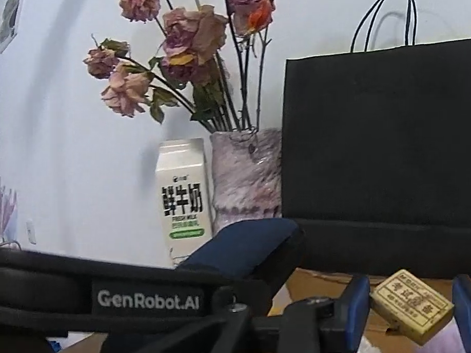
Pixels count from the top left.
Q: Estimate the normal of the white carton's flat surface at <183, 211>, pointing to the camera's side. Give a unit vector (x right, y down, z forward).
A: (-0.02, 0.05, -1.00)
